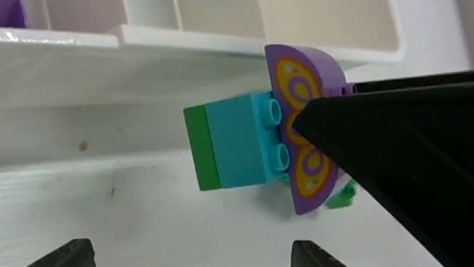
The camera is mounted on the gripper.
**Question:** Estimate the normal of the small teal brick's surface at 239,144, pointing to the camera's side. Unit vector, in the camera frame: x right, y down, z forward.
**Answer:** x=-0.47, y=0.05, z=-0.88

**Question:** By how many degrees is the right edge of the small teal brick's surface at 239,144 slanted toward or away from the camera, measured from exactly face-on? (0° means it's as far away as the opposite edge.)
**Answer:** 28 degrees toward

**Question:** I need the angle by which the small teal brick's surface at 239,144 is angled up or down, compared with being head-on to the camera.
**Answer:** 4 degrees down

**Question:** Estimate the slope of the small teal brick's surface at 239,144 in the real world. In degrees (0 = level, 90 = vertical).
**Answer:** 75 degrees

